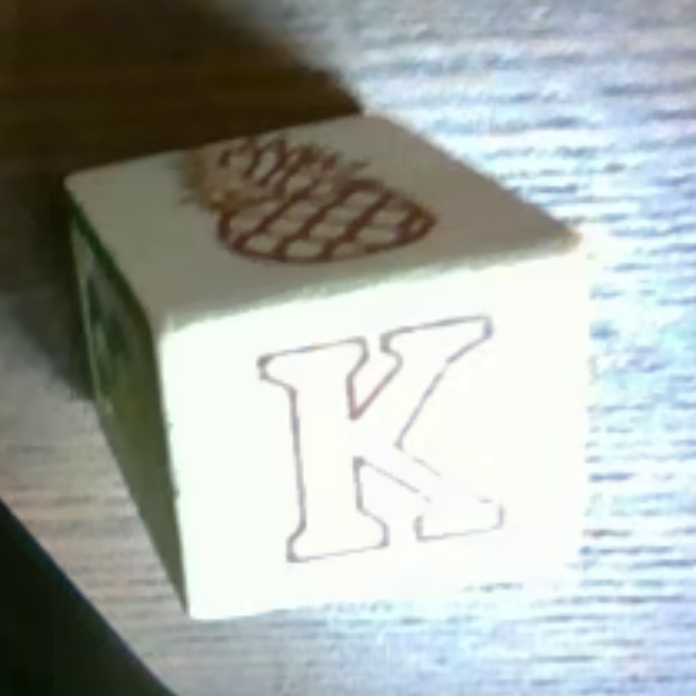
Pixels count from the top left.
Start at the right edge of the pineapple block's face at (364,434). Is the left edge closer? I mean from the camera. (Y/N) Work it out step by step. Normal (right, down, forward): [0.38, 0.47, -0.79]
Result: Y
